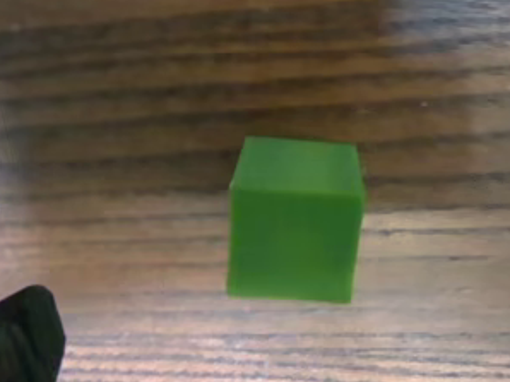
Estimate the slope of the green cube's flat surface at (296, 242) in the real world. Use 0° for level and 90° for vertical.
4 degrees
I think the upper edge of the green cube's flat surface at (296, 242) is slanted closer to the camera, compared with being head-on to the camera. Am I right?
yes
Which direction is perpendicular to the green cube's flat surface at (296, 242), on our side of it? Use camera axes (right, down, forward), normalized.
(-0.07, 0.36, -0.93)
